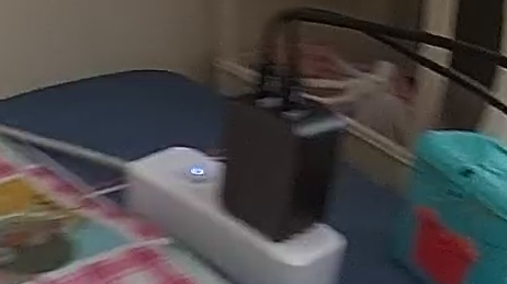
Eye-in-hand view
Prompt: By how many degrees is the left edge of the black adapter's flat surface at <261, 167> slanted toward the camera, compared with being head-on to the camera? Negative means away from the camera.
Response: -37

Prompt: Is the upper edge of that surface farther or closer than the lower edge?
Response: closer

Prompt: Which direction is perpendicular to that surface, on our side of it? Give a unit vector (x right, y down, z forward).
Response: x=-0.57, y=0.28, z=-0.77

